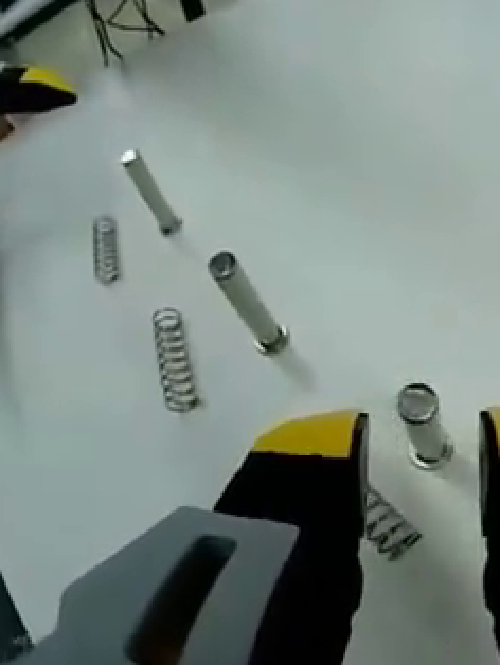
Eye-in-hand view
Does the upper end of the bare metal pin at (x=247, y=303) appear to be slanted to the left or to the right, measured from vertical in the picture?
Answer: To the left.
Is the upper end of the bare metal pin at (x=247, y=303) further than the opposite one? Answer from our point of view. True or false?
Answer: False.
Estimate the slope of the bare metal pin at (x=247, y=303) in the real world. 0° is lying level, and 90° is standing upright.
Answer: 88°.
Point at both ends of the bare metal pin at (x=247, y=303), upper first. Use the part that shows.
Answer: (x=215, y=255) and (x=281, y=350)
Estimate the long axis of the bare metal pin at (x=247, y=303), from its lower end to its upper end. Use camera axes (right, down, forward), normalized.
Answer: x=-0.39, y=-0.49, z=-0.78
